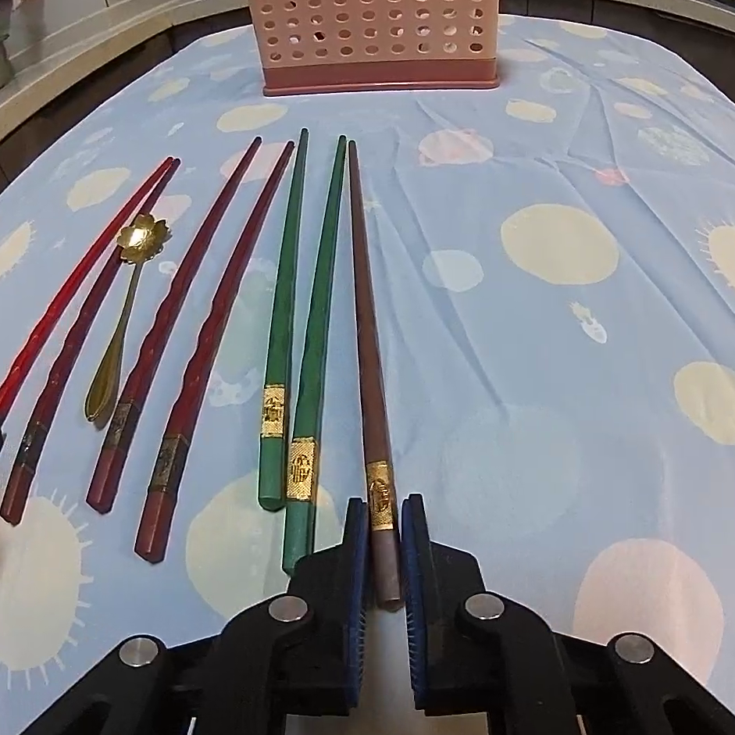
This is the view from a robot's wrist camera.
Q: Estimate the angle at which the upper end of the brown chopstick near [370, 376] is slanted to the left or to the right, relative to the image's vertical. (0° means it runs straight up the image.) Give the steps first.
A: Ends: upper [352, 140]; lower [391, 611]
Result: 5 degrees left
